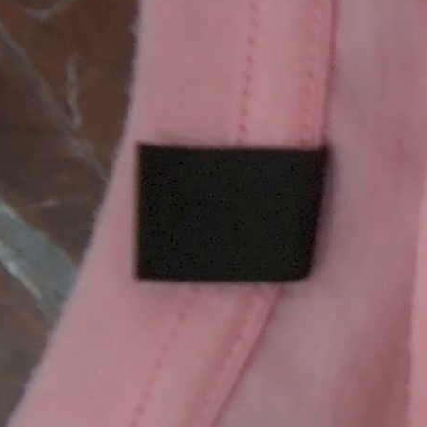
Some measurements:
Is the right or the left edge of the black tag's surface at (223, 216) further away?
left
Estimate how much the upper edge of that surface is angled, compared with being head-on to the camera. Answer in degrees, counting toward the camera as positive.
5
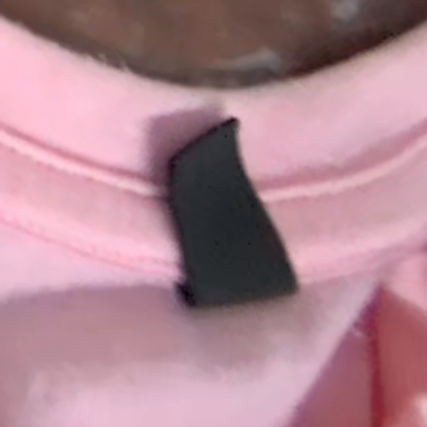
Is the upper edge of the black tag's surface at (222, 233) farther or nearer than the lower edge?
nearer
